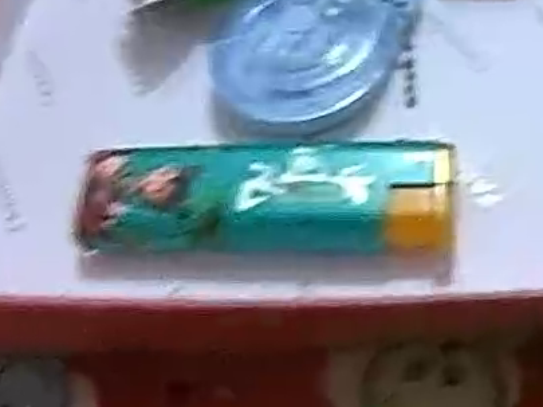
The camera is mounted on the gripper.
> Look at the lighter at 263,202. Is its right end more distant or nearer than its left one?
nearer
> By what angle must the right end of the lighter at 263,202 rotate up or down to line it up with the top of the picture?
turn it down by 1°
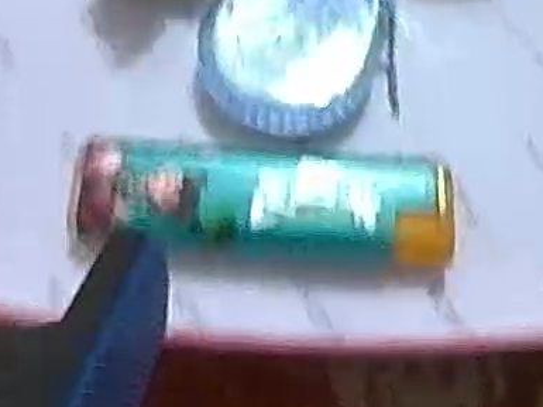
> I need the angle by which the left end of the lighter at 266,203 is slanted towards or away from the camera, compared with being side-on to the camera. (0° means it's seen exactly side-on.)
away from the camera by 1°
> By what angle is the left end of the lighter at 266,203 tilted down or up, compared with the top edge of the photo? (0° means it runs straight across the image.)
up by 5°
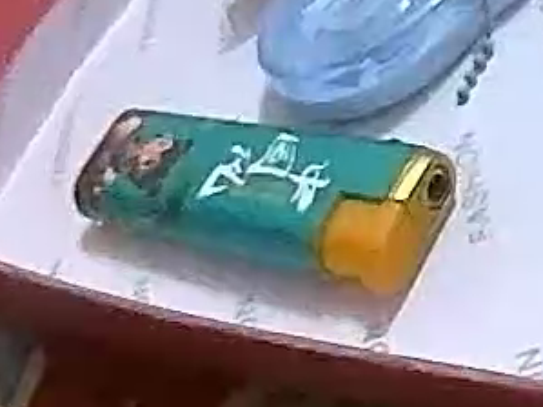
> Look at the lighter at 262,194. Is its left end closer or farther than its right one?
farther
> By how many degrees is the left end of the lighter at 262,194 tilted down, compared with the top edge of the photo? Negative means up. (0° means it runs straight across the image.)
-12
